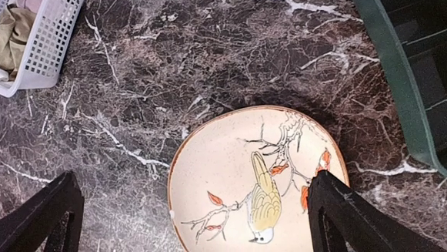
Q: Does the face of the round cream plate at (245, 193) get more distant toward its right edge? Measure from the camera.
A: no
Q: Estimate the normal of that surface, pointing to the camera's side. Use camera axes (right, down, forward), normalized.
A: (-0.30, -0.07, -0.95)
